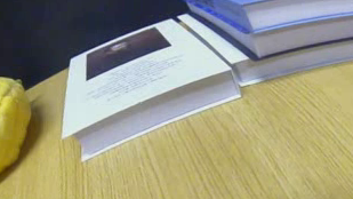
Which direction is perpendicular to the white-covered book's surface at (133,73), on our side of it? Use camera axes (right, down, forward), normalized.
[-0.36, -0.80, -0.47]
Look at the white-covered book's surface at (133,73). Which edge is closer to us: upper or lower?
lower
